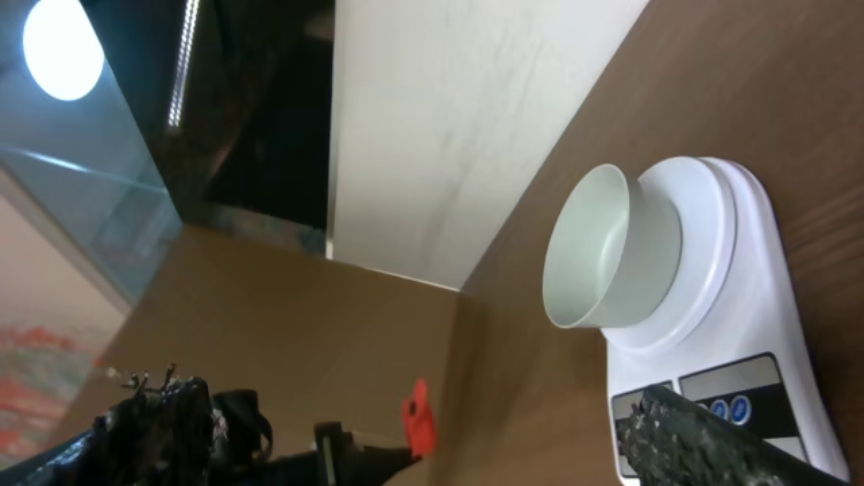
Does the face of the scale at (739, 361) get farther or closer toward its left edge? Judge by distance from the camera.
Farther
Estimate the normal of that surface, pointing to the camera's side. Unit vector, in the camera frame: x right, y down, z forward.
[-0.97, -0.20, -0.16]
